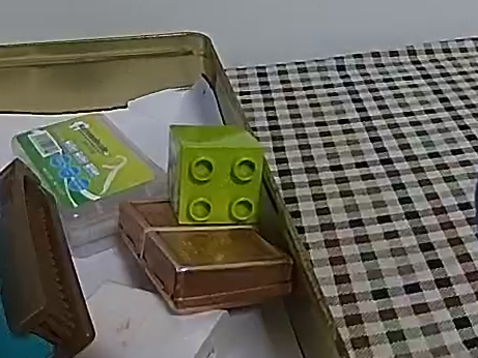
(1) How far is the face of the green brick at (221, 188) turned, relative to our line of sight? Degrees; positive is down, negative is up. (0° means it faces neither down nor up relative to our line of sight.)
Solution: 19
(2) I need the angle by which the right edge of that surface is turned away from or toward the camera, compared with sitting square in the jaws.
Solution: 8° away
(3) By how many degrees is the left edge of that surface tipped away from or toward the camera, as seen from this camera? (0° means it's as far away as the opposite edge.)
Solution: 7° toward
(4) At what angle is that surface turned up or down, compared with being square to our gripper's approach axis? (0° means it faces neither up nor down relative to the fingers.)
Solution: 16° up
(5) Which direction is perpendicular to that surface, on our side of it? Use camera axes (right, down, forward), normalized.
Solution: x=0.14, y=0.31, z=-0.94
